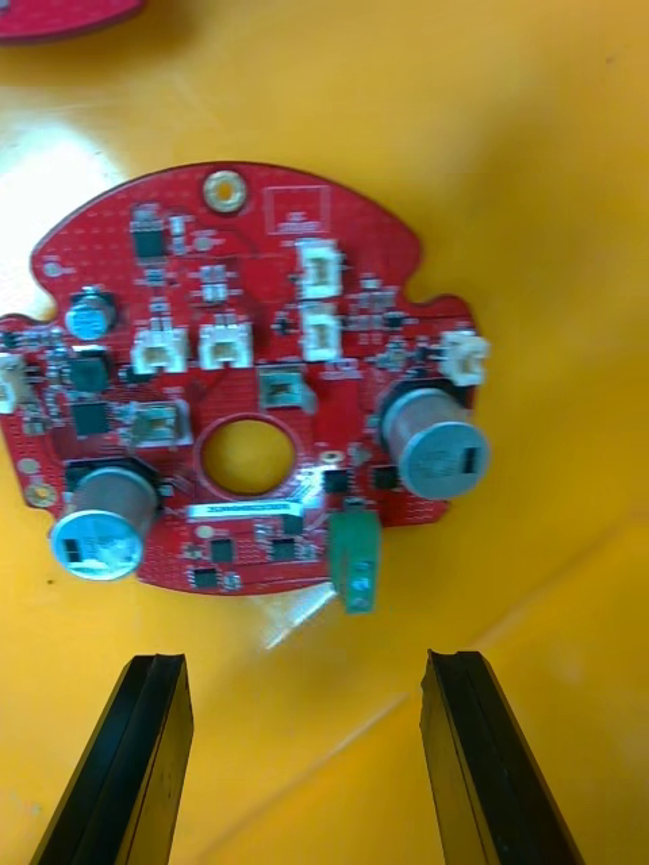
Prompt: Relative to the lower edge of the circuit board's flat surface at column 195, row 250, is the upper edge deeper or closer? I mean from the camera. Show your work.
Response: Normal (right, down, forward): (0.12, 0.47, -0.87)
Result: closer

